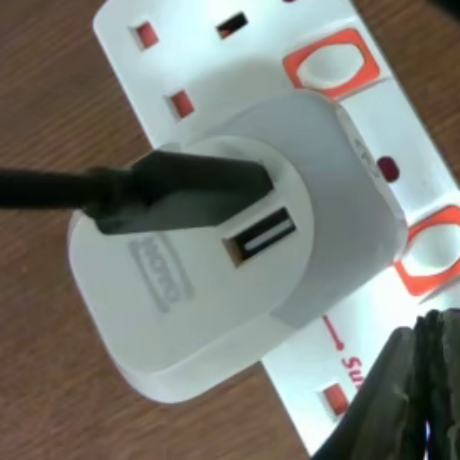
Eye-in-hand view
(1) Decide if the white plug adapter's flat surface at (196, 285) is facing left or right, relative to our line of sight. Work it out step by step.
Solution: Normal (right, down, forward): (-0.46, 0.05, -0.89)
Result: Left
